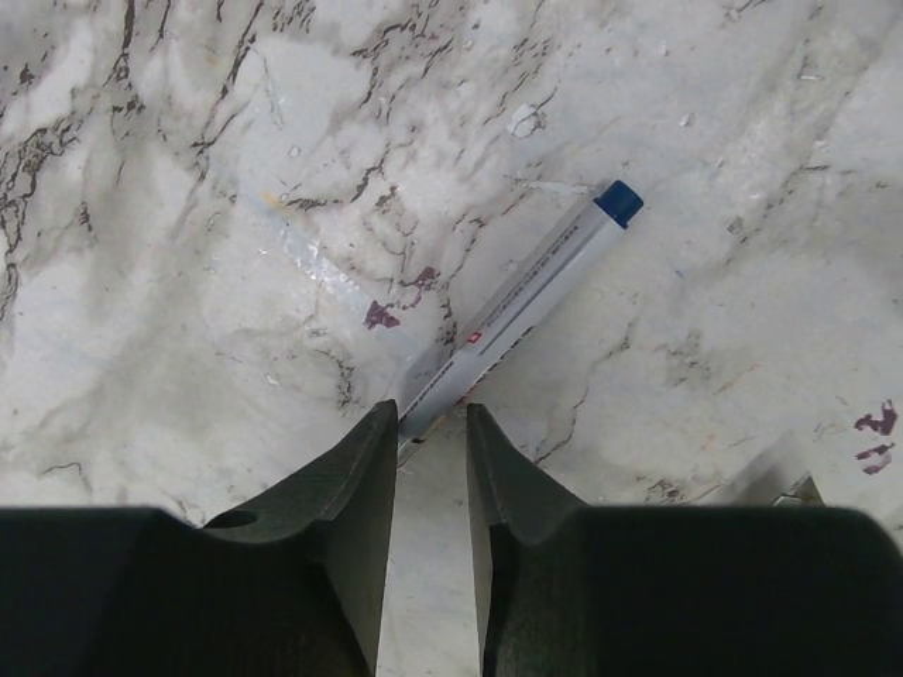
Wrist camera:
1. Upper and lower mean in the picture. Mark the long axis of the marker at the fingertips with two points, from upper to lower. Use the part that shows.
column 628, row 187 and column 394, row 447
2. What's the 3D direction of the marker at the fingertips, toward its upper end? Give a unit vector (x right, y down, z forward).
(0.61, -0.71, -0.34)
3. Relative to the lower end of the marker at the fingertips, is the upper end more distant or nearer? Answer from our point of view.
Nearer.
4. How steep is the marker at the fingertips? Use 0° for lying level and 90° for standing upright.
1°.
